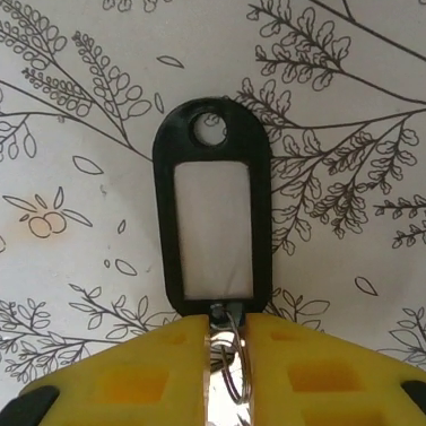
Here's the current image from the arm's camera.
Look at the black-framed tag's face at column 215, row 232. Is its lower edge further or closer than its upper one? Further.
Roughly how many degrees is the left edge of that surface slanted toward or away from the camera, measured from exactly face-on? Away by 8°.
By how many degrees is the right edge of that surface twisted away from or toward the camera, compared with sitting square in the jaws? Toward by 7°.
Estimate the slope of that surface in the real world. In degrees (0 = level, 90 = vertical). 2°.
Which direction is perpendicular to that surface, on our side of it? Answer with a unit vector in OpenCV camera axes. [-0.14, 0.37, -0.92]
